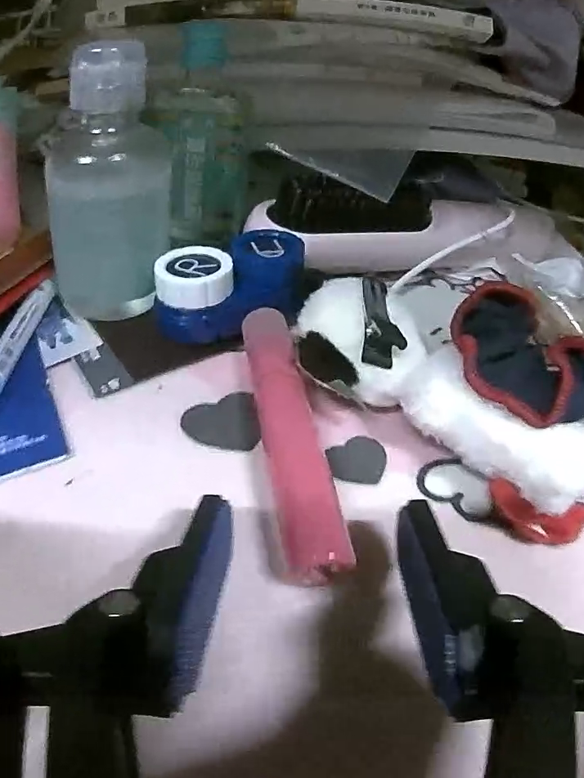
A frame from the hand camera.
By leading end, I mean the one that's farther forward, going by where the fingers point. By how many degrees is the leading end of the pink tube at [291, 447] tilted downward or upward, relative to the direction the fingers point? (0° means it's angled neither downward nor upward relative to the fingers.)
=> Up by 29 degrees
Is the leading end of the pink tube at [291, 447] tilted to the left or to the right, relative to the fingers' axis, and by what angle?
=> Left by 13 degrees
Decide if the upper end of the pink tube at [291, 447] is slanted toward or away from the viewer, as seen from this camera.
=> Away
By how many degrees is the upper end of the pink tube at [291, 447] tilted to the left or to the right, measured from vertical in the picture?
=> Left by 14 degrees
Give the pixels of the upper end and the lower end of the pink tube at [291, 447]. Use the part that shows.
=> [258, 309] and [326, 584]
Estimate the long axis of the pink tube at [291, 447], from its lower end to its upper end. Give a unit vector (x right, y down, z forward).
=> [-0.19, -0.69, 0.70]
